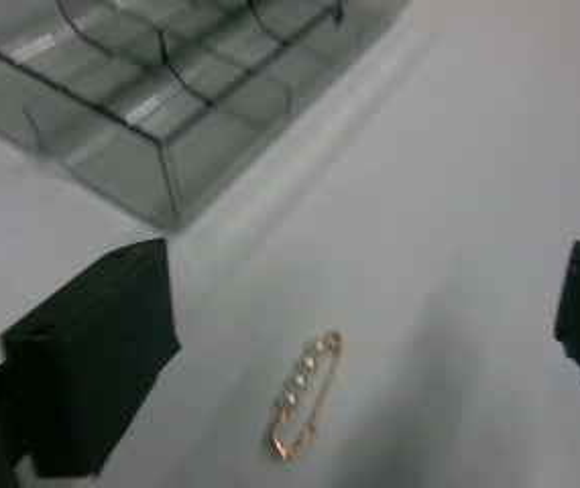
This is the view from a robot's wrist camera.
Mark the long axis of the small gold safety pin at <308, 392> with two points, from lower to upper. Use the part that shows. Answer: <279, 458> and <335, 331>
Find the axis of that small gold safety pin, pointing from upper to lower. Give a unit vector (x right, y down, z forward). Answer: x=-0.43, y=0.73, z=-0.53
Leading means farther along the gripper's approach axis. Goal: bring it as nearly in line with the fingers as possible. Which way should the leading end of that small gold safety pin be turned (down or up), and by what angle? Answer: turn it down by 35°
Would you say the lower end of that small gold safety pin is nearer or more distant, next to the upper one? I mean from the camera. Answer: nearer
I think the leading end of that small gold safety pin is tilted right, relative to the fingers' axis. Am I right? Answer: yep
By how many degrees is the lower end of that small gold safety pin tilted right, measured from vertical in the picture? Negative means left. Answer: -24
